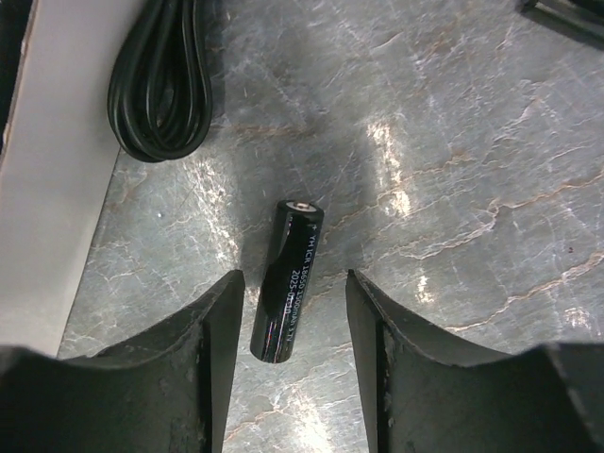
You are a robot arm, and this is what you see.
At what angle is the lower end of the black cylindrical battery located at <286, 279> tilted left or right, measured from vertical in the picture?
12° left.
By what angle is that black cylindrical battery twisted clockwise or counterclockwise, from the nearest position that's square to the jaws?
14° clockwise.
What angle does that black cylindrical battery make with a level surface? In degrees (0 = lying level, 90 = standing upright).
2°.
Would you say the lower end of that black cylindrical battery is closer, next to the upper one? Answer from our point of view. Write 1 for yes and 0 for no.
0
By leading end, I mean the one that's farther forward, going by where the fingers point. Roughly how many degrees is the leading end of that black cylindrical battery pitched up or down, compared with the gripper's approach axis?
57° up.
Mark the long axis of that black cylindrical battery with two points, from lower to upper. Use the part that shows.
<268, 362> and <303, 201>
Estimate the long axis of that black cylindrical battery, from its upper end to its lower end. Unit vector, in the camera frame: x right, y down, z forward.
(-0.21, 0.94, 0.28)
